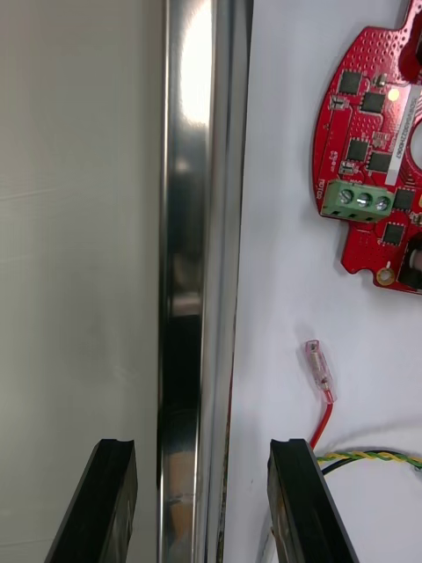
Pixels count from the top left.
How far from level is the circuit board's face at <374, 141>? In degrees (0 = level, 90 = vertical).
3°.
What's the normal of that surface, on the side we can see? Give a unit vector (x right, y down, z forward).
(0.01, 0.24, -0.97)
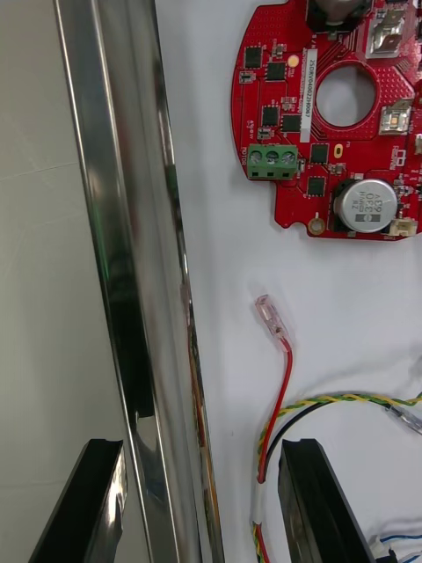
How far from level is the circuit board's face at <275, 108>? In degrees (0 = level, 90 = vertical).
9°.
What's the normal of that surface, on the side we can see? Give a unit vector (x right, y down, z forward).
(-0.16, 0.24, -0.96)
